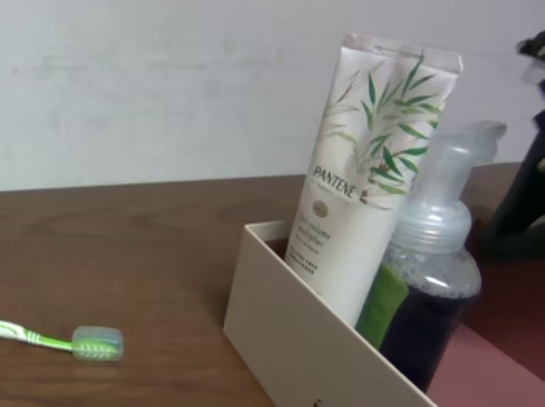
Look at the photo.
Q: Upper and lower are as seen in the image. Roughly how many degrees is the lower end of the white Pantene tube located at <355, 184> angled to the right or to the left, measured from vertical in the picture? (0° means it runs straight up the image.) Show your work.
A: Ends: lower <315, 314>; upper <401, 36>
Result: 17 degrees left
